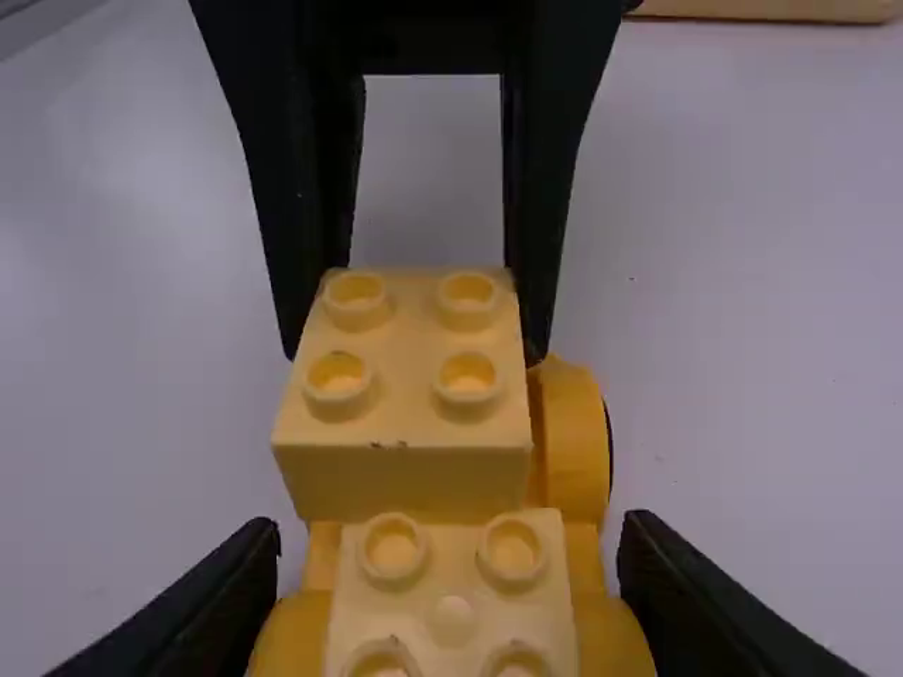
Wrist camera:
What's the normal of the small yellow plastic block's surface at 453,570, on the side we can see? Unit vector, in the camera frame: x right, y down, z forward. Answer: x=0.00, y=-0.68, z=-0.73
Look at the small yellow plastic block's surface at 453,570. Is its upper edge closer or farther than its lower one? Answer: Farther
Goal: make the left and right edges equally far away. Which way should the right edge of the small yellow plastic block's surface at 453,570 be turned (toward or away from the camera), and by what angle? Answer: 0 degrees
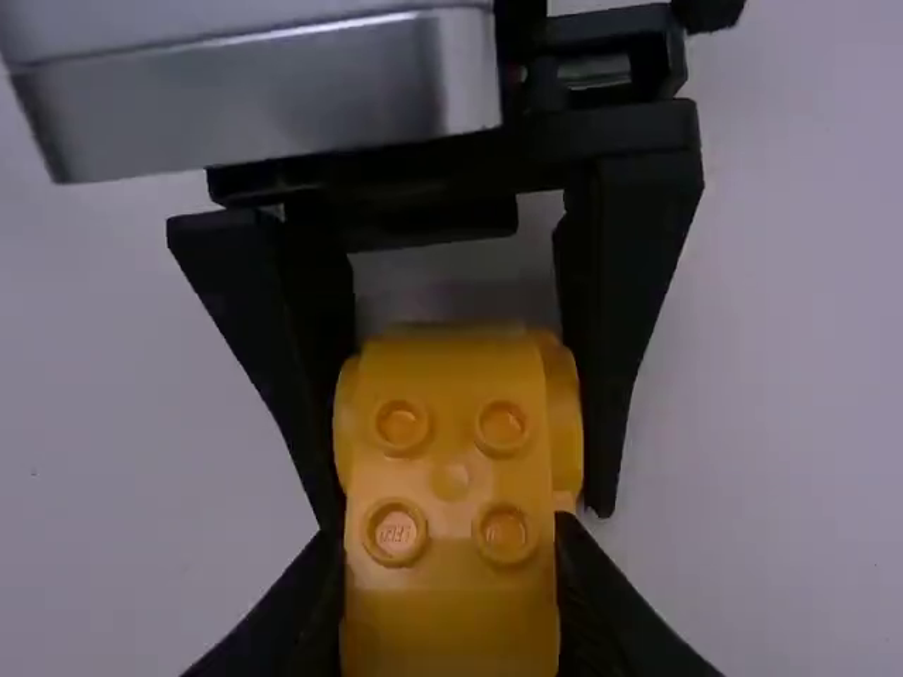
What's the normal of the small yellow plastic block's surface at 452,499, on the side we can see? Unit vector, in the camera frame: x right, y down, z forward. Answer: x=-0.05, y=-0.41, z=-0.91
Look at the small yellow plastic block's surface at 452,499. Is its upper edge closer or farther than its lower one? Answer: Farther
